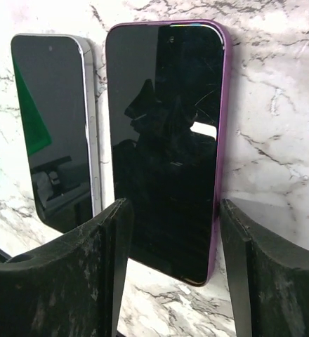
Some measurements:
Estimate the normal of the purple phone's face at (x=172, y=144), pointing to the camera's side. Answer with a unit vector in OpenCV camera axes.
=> x=-0.57, y=0.29, z=-0.77
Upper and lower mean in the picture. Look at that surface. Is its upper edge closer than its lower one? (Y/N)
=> Y
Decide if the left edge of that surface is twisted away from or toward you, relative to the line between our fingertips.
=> away
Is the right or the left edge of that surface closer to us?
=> right
